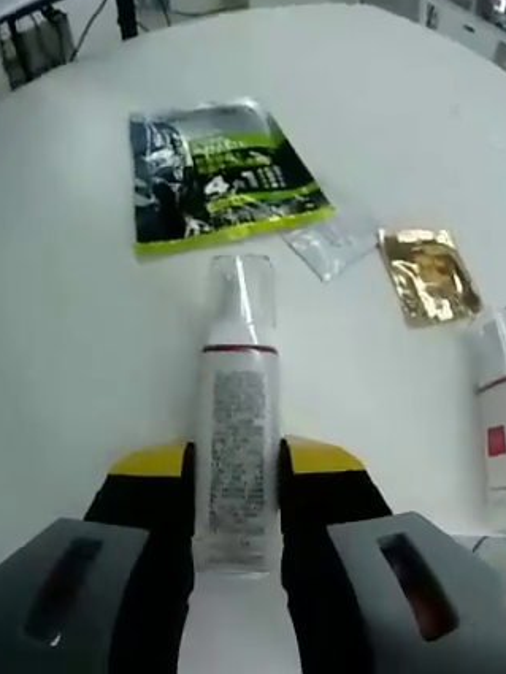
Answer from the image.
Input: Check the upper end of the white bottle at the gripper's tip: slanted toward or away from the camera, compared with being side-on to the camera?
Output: Away
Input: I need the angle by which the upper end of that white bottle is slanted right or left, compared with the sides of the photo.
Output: Right by 1°
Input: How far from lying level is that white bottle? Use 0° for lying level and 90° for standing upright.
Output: 4°
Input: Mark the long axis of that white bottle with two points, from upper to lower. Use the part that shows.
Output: 238,255 and 234,571
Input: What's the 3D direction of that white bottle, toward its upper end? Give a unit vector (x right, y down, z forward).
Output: x=-0.01, y=-0.90, z=0.43
